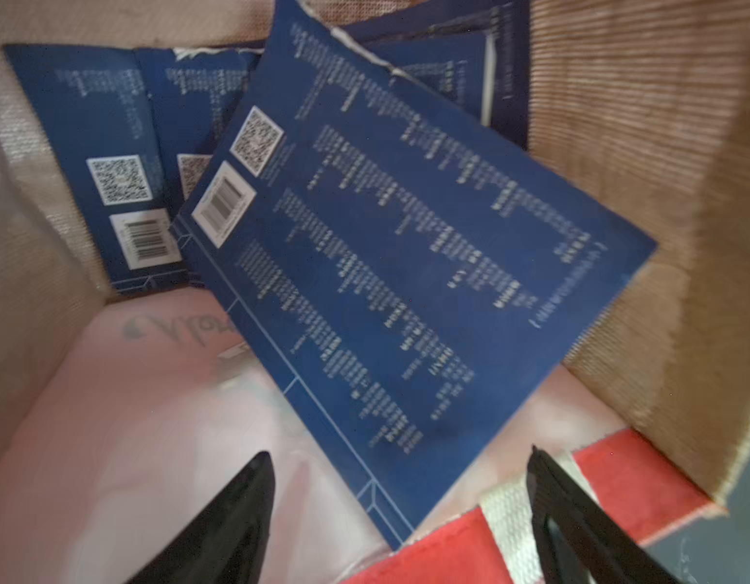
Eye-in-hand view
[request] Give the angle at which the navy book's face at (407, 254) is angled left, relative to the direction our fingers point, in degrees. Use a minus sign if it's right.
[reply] 26
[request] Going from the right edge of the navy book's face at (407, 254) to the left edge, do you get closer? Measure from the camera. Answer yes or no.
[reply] no
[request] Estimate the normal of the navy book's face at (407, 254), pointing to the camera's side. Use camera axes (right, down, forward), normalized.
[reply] x=-0.46, y=0.04, z=-0.89
